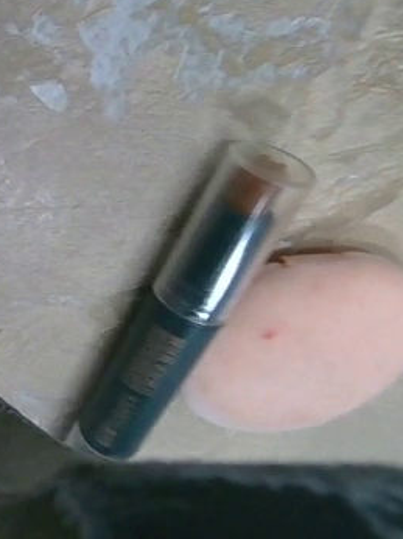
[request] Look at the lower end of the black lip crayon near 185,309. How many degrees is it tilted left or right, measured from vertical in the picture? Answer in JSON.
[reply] {"direction": "left", "degrees": 32}
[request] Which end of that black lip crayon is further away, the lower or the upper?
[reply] the lower end
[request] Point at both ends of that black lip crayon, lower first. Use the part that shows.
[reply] 90,458 and 283,151
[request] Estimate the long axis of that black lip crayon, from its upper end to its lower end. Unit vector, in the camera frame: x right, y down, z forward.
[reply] x=-0.45, y=0.78, z=0.43
